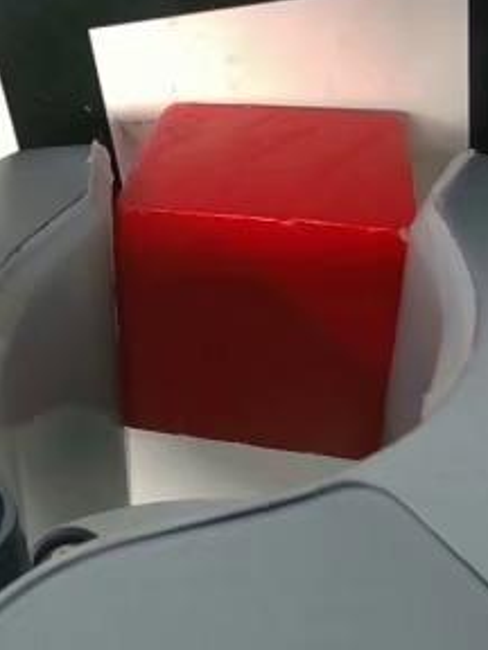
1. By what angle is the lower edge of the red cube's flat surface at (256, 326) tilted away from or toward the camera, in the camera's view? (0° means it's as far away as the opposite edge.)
Away from the camera by 29°
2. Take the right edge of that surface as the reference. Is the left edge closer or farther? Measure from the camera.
Farther
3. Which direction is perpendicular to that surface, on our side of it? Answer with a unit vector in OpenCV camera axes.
[-0.15, 0.48, -0.87]
